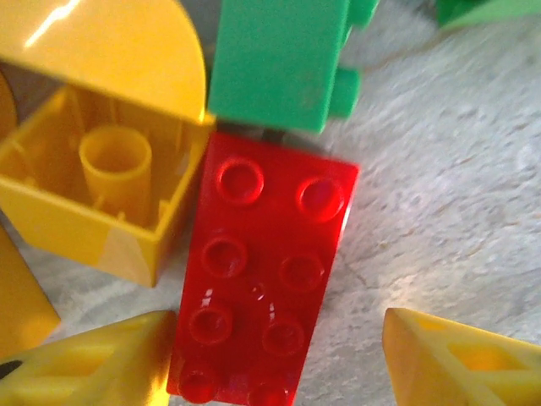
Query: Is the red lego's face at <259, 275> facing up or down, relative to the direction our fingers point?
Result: up
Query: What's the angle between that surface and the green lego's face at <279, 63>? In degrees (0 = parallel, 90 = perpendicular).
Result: 1°
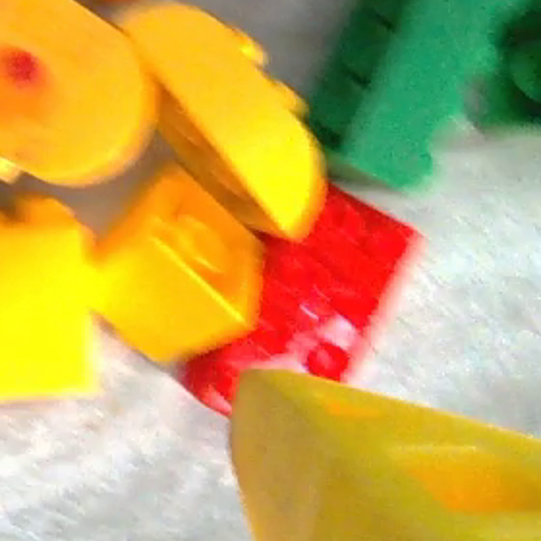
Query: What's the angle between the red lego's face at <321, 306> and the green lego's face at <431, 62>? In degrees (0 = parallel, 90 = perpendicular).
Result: 3°
